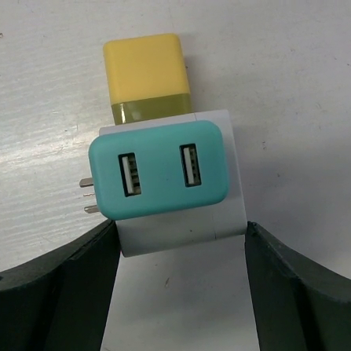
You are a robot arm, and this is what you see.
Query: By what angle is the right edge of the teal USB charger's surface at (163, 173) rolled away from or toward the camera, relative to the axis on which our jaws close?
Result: away by 7°
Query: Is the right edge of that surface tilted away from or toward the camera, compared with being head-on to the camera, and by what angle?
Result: away by 1°
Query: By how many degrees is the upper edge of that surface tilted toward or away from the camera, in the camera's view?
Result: away by 1°
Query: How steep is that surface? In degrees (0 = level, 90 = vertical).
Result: 3°
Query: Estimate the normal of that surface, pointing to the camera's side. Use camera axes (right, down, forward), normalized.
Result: x=0.05, y=0.00, z=-1.00
